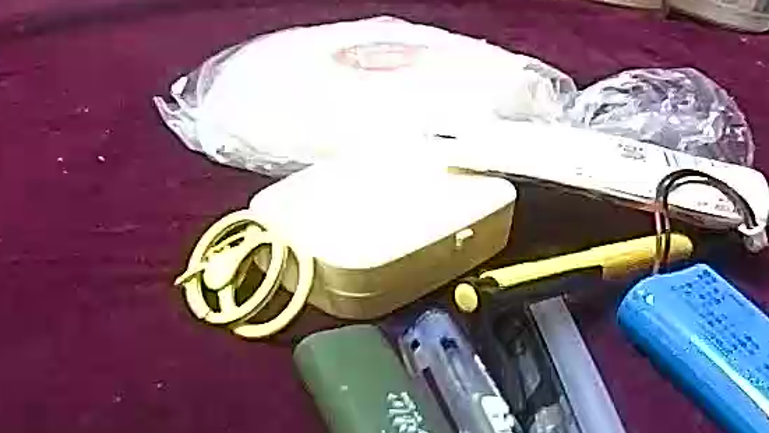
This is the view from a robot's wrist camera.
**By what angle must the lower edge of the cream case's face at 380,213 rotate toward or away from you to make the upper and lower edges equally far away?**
Turn it away from me by 55°.

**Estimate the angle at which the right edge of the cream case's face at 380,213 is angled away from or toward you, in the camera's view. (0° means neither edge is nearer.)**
Away from me by 7°.

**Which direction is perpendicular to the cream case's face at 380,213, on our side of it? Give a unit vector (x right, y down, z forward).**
(0.08, -0.82, -0.57)

